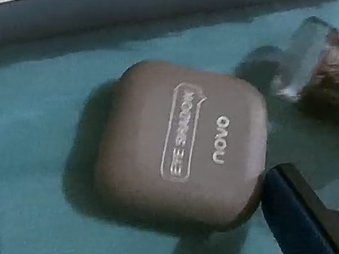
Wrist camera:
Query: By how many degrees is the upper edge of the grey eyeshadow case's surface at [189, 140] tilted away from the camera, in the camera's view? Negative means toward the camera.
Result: 23
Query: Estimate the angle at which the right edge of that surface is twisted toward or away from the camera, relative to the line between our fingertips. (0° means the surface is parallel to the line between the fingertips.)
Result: 0°.
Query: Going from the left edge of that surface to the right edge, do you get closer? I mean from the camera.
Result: No.
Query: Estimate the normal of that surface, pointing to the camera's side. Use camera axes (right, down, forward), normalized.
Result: (0.15, -0.41, -0.90)
